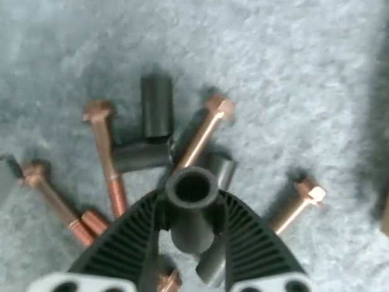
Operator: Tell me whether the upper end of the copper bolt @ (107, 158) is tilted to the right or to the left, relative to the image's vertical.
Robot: to the left
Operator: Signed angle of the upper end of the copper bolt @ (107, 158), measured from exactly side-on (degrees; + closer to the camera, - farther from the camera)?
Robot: 6
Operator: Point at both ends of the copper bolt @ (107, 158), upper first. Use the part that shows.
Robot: (92, 100) and (122, 216)
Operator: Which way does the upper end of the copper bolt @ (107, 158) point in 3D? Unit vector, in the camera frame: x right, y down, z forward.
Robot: (-0.22, -0.97, -0.12)
